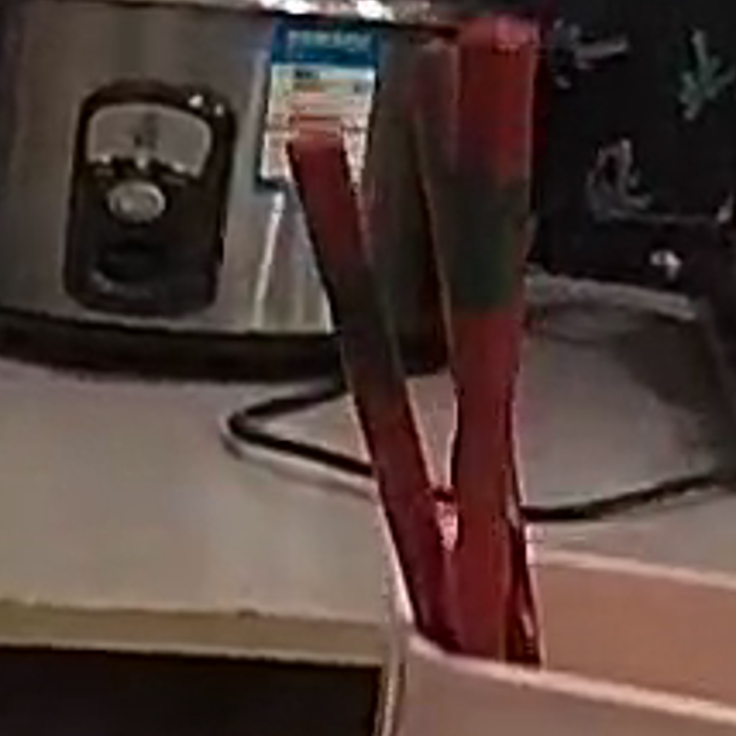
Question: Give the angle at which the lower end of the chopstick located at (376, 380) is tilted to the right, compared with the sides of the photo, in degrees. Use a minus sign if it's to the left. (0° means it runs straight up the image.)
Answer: 14

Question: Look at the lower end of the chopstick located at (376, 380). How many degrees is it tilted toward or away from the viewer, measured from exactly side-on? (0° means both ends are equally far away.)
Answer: 27 degrees away from the viewer

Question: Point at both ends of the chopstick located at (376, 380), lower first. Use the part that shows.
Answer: (443, 642) and (308, 120)

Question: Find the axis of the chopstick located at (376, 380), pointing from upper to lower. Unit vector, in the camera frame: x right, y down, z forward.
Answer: x=0.22, y=0.87, z=0.44

